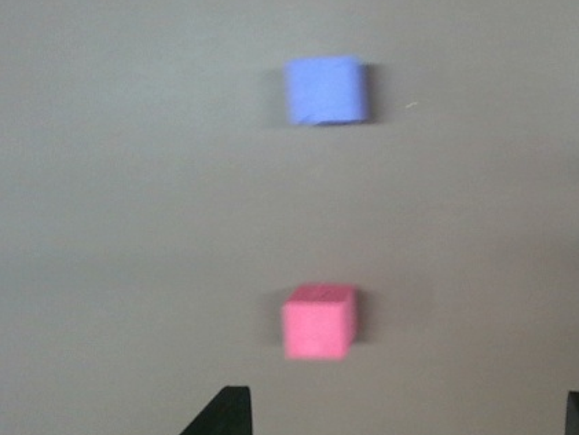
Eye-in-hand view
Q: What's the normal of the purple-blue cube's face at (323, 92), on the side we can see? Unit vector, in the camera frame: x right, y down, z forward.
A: x=-0.26, y=0.18, z=-0.95
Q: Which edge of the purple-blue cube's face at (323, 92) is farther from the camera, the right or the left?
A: The left edge
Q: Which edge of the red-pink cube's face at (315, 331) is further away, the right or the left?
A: The left edge
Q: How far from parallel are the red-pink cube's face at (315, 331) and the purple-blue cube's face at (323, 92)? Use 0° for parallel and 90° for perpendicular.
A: 2°
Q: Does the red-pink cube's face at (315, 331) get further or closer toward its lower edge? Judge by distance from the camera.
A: Further
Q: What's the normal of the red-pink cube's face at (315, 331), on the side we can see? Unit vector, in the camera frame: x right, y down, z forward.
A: x=-0.29, y=0.20, z=-0.94
